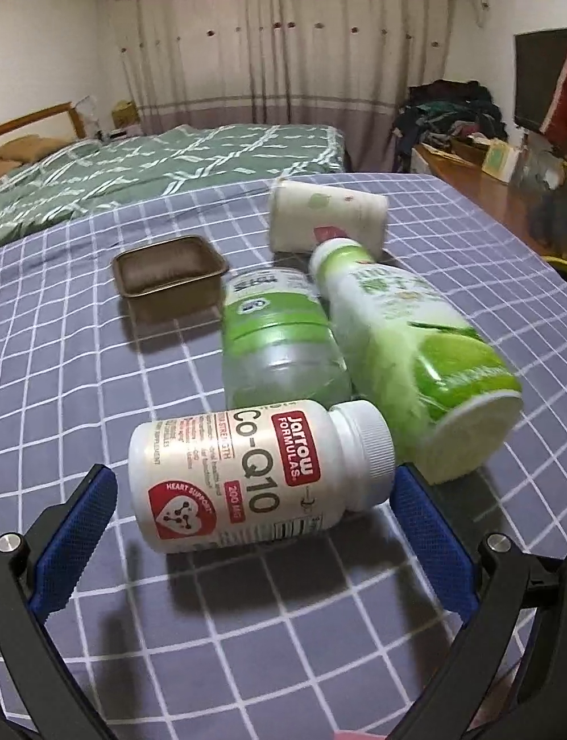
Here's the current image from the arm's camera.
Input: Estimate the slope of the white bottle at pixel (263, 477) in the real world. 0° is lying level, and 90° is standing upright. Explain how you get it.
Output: Ends: right (393, 448); left (130, 495)
Axis, left to right (right, down, forward): [0.97, -0.14, 0.22]
Up: [0.01, -0.67, -0.74]
Result: 3 deg
